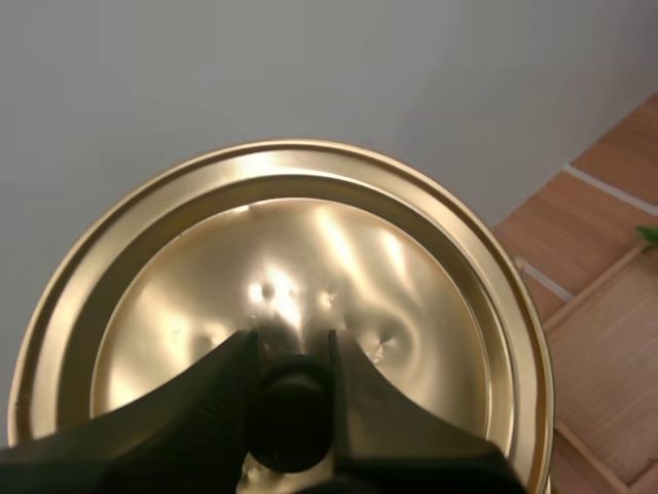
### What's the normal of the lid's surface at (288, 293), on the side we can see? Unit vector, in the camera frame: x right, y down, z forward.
(0.00, -0.13, -0.99)

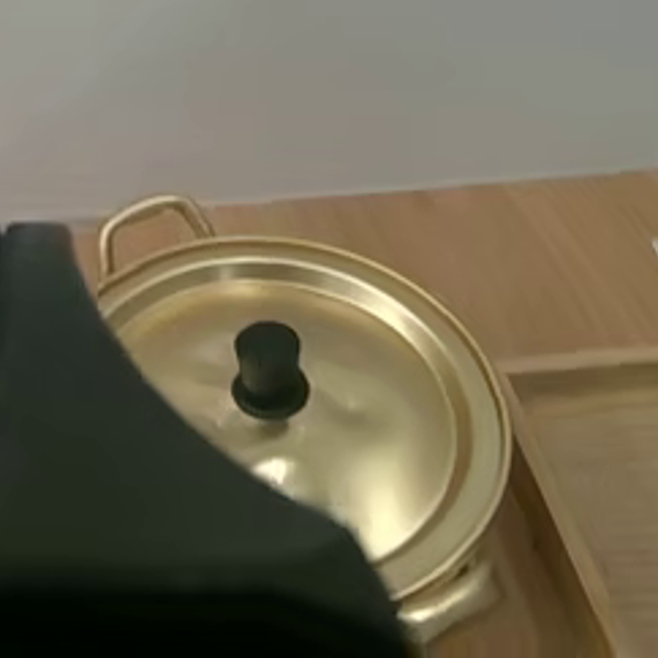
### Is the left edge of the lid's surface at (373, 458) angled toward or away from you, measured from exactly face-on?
toward

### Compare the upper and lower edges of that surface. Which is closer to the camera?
lower

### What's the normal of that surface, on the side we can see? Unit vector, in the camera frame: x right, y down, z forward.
(0.13, -0.72, -0.68)

